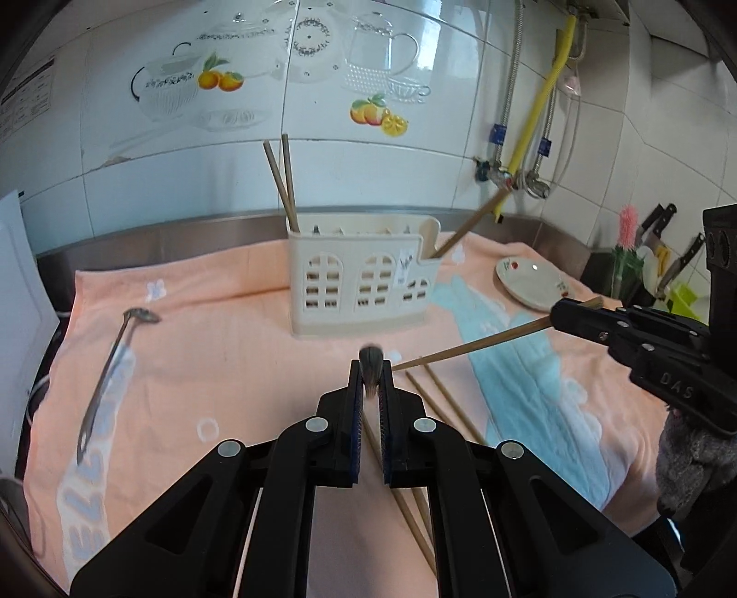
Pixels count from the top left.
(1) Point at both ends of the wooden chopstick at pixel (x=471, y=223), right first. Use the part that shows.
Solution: (x=508, y=188) and (x=432, y=259)
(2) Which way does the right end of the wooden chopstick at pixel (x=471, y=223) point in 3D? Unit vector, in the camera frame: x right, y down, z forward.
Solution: x=0.46, y=-0.48, z=-0.75
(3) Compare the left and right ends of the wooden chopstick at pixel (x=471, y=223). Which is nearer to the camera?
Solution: The right end.
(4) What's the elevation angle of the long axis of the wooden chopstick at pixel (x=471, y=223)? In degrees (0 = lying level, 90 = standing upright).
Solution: 62°.
